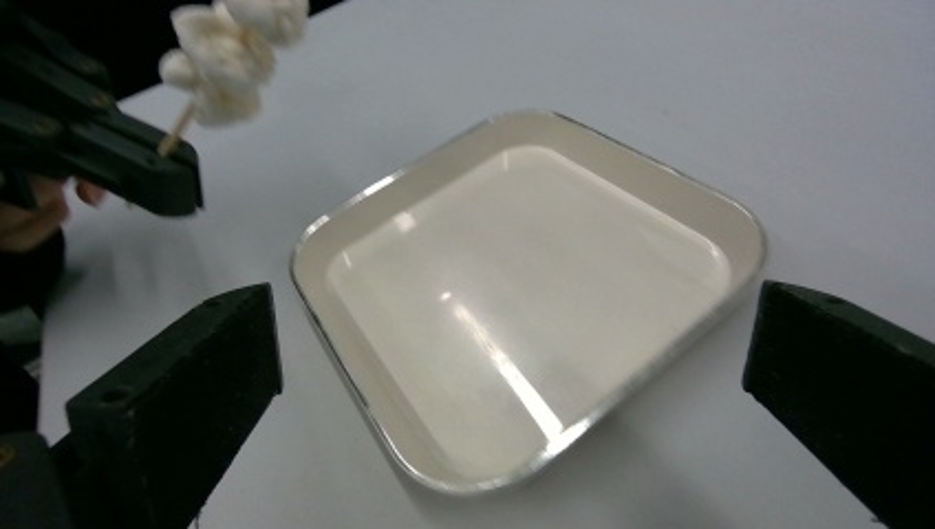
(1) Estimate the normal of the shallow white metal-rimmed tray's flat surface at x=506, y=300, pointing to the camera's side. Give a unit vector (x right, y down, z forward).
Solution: x=-0.22, y=-0.66, z=-0.72
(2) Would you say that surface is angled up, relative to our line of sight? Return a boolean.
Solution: True
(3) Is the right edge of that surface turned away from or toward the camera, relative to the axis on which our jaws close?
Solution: Toward.
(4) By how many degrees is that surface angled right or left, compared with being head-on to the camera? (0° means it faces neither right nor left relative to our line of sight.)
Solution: 12 degrees left.
